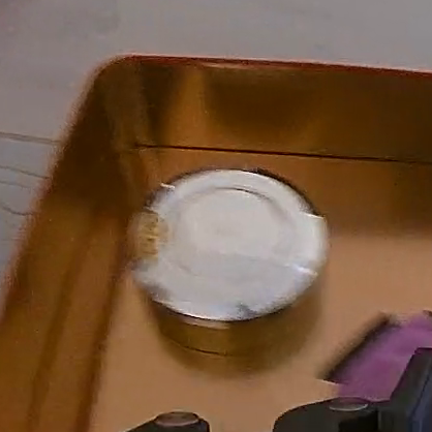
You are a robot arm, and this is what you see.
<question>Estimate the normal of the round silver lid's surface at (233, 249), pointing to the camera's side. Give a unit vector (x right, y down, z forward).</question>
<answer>x=-0.13, y=-0.60, z=-0.79</answer>
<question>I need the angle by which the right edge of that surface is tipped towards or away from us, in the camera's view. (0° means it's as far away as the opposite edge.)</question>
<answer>8° towards</answer>
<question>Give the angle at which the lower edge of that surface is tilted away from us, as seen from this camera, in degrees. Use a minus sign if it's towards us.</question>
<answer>-35</answer>
